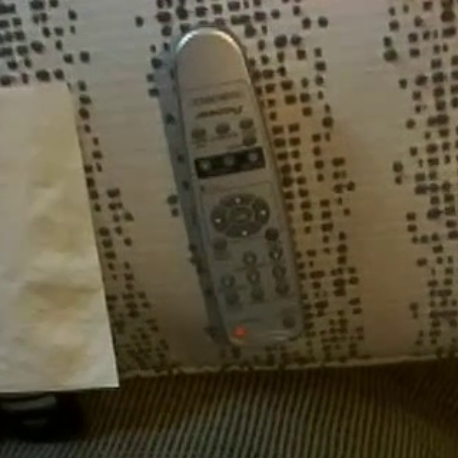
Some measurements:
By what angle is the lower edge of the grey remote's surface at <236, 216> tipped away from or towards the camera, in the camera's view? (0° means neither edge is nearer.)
22 degrees away from the camera.
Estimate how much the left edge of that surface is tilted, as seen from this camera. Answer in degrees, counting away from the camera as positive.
0
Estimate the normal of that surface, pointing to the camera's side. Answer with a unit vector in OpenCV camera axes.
(-0.01, 0.39, -0.92)
